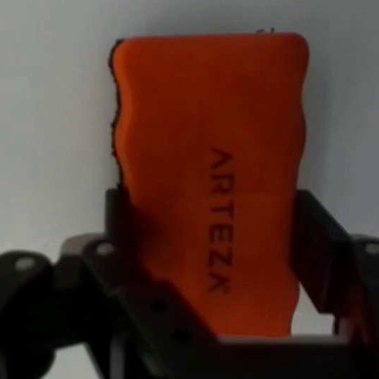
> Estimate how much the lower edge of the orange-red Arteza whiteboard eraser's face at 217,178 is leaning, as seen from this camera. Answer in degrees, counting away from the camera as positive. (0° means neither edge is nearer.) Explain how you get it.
Normal (right, down, forward): x=0.19, y=0.26, z=-0.95
Result: 14
